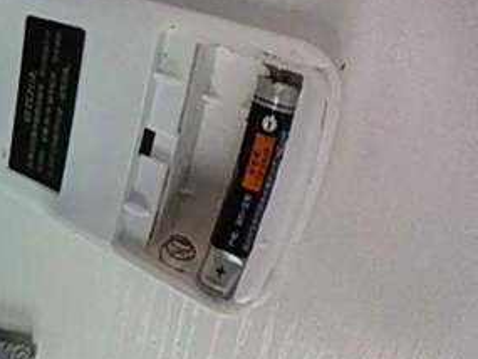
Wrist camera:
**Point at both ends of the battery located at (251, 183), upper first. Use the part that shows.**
(281, 69) and (213, 294)

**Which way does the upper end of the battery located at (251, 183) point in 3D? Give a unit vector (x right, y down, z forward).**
[0.28, -0.92, -0.26]

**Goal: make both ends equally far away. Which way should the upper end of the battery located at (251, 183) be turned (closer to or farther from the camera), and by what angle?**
Turn it farther from the camera by 16 degrees

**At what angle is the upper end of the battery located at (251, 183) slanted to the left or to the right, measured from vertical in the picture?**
Right by 17 degrees

